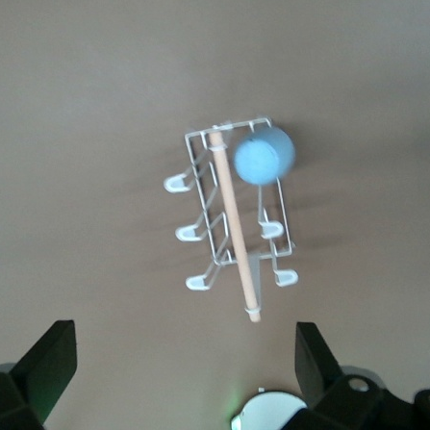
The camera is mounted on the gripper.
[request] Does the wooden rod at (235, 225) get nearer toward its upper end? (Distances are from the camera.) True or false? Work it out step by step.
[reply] Ends: upper (214, 131); lower (256, 322)
Axis, lower to upper (right, down, forward): [-0.21, -0.92, -0.32]
Result: true
